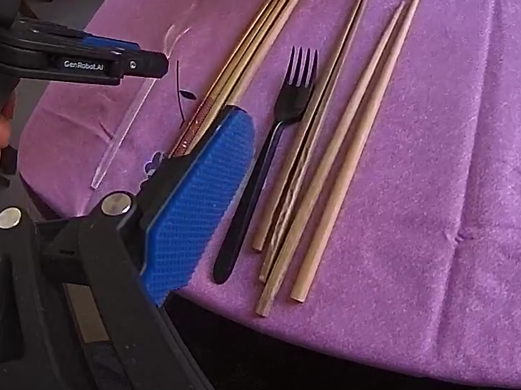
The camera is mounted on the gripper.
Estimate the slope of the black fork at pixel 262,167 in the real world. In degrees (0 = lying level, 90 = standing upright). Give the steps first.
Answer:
Ends: upper 313,50; lower 216,283
Axis, lower to upper (right, down, forward): (0.39, -0.91, 0.15)
Up: (-0.44, -0.34, -0.83)
Result: 1 deg
